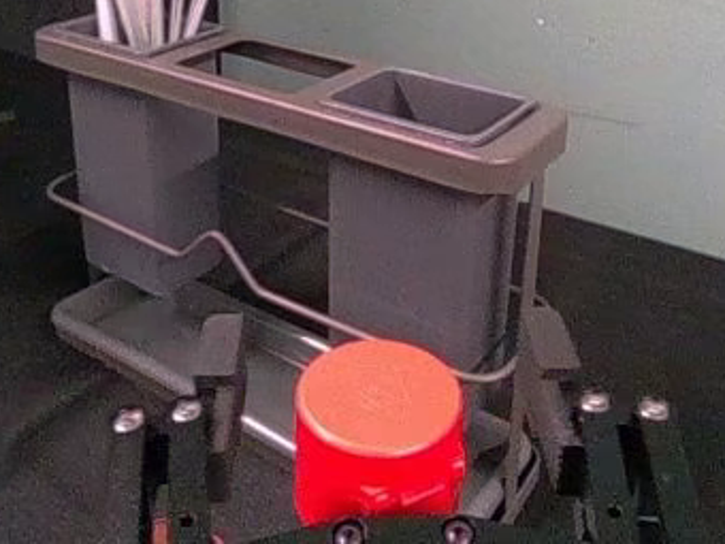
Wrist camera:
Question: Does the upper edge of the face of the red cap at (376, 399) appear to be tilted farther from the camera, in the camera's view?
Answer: yes

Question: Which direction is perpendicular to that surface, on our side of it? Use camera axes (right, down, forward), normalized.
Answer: [-0.06, -0.83, -0.55]

